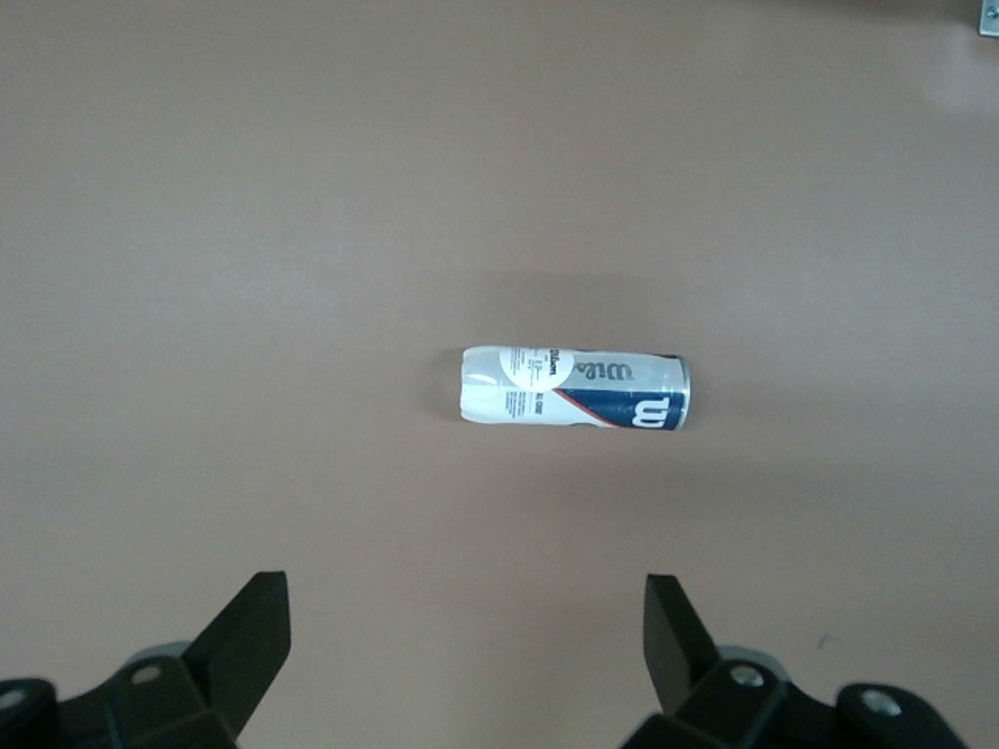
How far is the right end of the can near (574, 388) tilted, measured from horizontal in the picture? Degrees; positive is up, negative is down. -5
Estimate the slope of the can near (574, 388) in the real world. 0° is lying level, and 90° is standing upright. 1 degree.
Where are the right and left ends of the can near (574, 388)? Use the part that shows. (690, 397) and (462, 379)
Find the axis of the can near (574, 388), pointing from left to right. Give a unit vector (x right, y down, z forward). (1.00, 0.08, 0.01)
